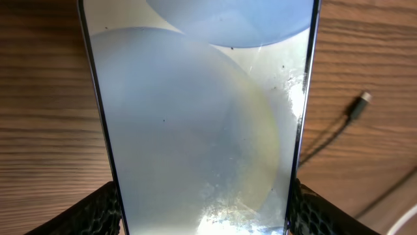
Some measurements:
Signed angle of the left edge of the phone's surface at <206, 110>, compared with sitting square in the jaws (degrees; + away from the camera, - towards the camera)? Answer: -2
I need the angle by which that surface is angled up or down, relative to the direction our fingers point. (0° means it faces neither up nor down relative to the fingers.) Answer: 7 deg up
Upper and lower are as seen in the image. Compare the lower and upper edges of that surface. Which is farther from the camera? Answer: lower
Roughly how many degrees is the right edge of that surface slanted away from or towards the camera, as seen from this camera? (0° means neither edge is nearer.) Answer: 1 deg away
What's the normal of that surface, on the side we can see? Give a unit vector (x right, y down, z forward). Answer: x=0.03, y=0.32, z=-0.95
